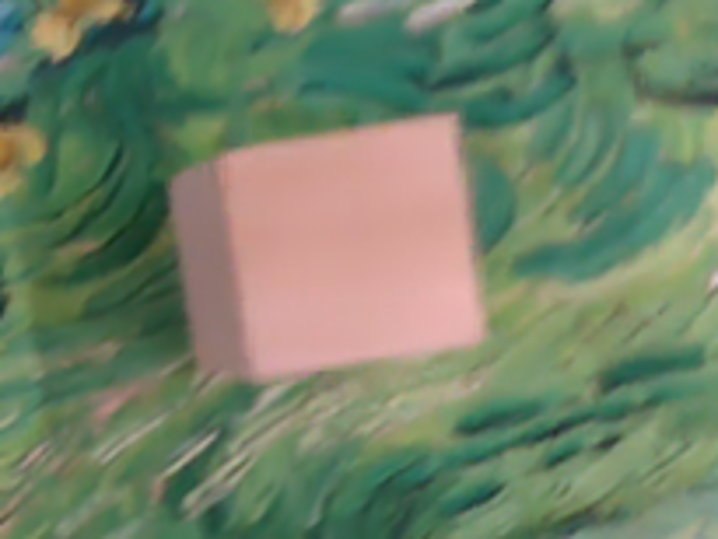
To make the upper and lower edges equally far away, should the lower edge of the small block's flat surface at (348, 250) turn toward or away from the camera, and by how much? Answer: turn it 3° away from the camera
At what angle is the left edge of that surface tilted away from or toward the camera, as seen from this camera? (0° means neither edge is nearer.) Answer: 19° toward
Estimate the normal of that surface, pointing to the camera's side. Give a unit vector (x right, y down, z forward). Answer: x=0.34, y=-0.03, z=-0.94
